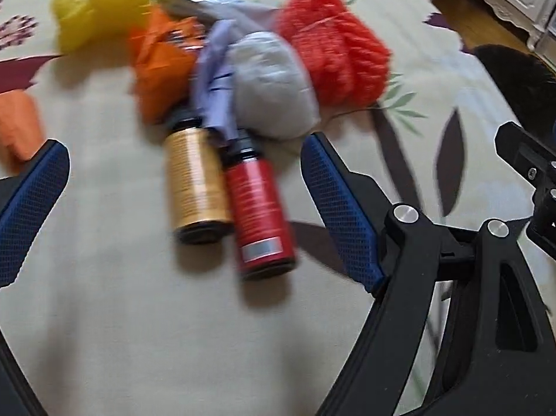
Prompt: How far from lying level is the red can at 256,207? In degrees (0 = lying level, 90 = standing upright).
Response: 2°.

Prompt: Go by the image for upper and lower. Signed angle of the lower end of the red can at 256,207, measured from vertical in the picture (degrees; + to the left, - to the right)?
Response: -15

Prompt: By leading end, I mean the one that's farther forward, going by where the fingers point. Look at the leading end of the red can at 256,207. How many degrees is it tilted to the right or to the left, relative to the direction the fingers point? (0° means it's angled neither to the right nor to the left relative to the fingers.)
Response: Left by 7°.

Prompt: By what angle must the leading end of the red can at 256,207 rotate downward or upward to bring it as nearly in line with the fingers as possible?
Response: Turn it down by 24°.

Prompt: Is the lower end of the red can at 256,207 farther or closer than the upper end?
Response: Closer.

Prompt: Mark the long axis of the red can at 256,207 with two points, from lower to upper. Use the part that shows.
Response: 274,276 and 237,137

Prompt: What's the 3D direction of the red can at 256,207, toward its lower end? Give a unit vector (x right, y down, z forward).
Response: [0.28, 0.88, -0.37]

